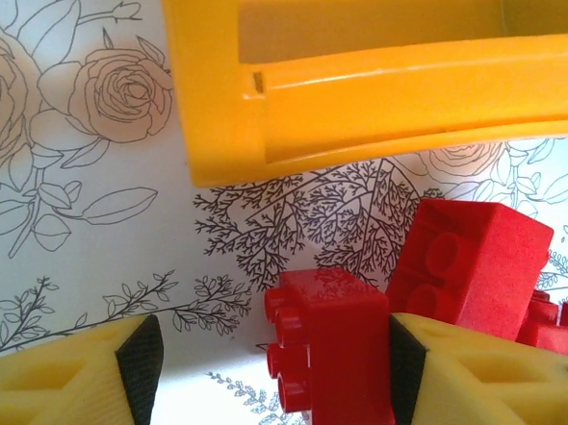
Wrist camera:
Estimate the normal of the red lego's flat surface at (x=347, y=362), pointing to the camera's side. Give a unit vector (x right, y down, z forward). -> x=0.08, y=0.04, z=-1.00
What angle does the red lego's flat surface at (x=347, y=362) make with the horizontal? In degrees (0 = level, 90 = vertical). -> 10°.
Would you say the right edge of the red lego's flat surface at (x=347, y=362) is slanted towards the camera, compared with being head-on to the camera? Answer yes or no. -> No.
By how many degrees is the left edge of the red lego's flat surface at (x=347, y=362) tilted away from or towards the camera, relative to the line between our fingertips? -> 2° towards the camera.
